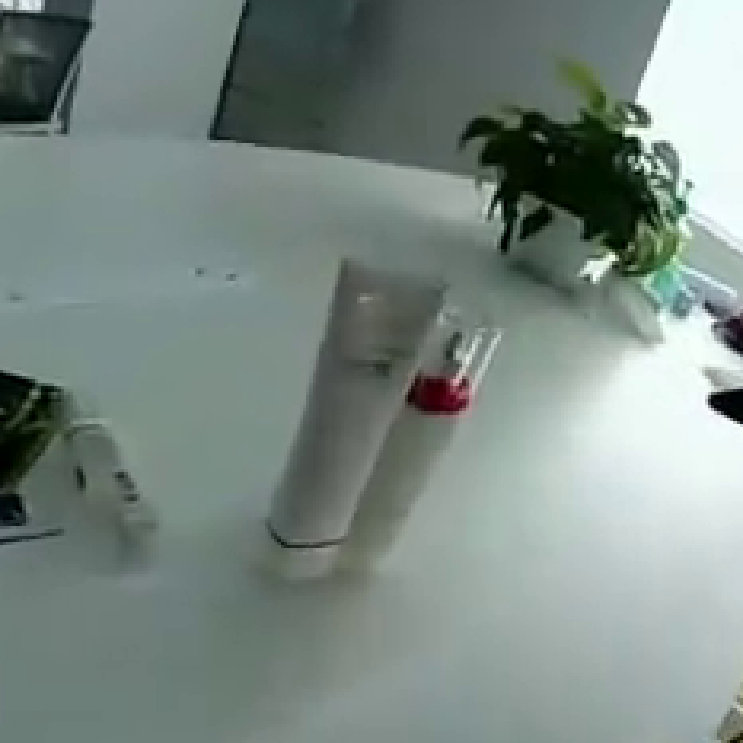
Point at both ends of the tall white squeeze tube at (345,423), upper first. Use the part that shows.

(405,268) and (283,577)

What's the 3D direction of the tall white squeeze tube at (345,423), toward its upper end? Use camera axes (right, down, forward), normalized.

(0.34, -0.85, -0.41)

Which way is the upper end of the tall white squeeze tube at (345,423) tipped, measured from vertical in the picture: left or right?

right

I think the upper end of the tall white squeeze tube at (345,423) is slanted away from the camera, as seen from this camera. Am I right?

no

